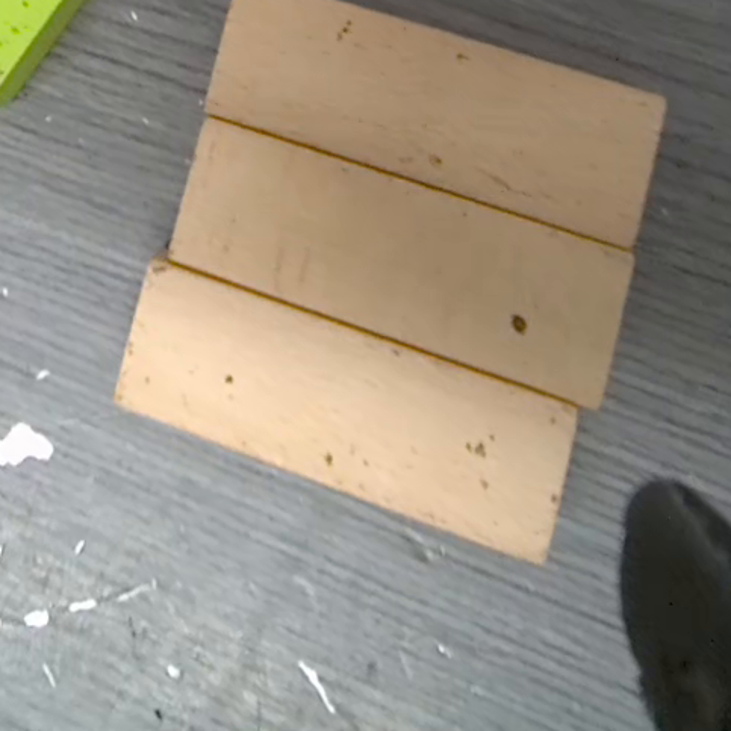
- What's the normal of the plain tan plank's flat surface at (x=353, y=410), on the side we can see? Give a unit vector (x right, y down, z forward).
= x=0.02, y=0.23, z=-0.97
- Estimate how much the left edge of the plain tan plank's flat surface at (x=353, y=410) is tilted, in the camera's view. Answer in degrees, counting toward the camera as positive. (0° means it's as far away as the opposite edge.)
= 0
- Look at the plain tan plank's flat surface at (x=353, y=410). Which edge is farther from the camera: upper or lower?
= Lower
